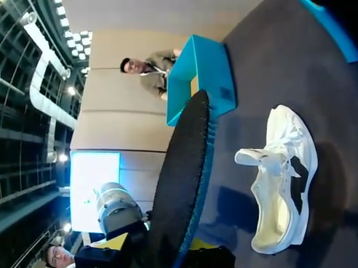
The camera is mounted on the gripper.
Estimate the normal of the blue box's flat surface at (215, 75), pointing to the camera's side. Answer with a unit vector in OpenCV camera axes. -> (0.35, -0.20, -0.92)
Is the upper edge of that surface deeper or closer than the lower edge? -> deeper
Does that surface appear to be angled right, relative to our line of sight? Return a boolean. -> true
